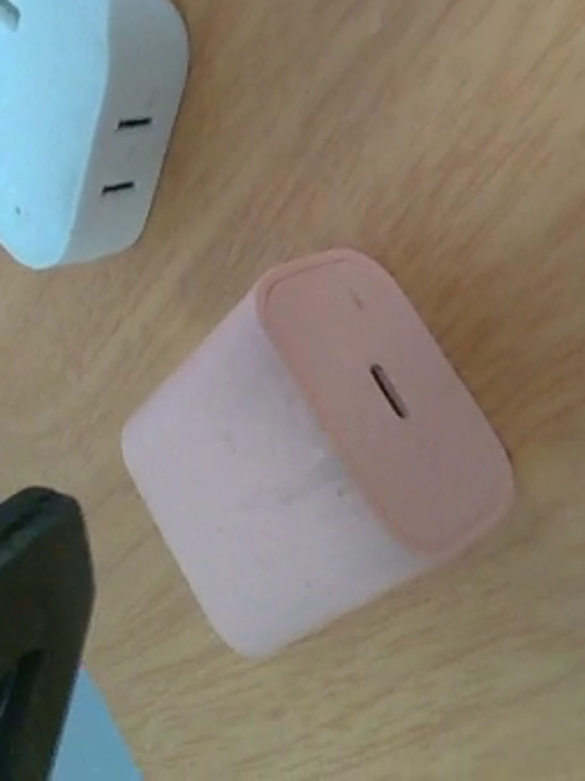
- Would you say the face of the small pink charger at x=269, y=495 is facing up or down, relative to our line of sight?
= Down.
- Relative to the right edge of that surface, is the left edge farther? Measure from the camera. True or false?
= True.
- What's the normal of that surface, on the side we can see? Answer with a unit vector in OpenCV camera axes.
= [-0.68, 0.33, -0.65]
